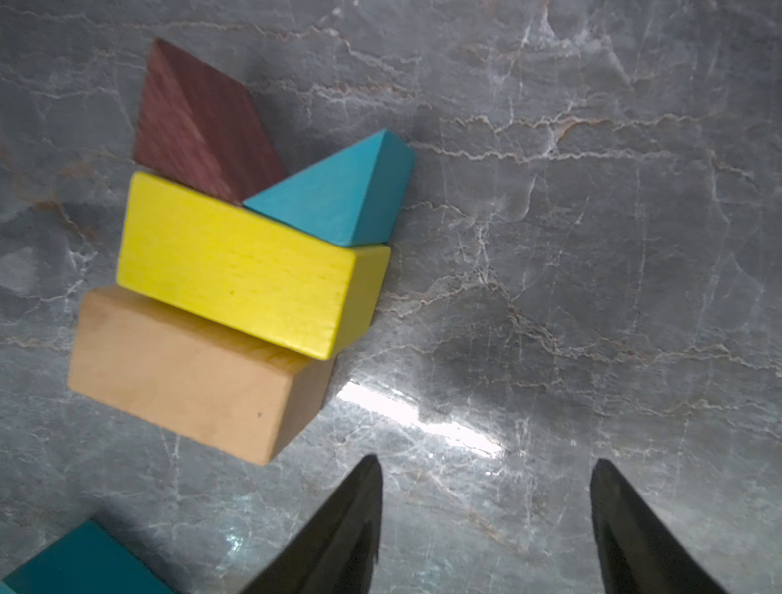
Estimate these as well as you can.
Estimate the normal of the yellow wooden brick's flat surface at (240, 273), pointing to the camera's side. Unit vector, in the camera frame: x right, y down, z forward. x=-0.29, y=0.17, z=-0.94
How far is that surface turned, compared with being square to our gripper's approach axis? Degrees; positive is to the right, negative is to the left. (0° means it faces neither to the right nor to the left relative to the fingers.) -2
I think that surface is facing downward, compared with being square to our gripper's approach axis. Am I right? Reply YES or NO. NO
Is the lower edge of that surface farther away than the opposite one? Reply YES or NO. YES
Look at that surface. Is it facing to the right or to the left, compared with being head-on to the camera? Left.
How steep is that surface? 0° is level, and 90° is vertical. 0 degrees.
